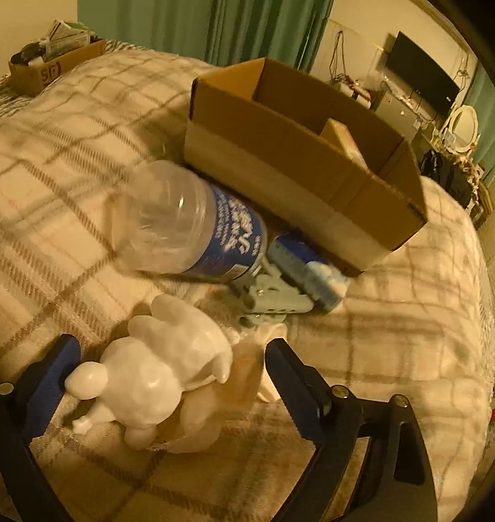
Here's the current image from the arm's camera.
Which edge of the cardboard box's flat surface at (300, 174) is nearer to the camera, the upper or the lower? Upper.
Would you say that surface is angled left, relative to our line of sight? Yes.
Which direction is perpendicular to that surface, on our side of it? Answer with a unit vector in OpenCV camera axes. (-0.41, 0.69, -0.59)
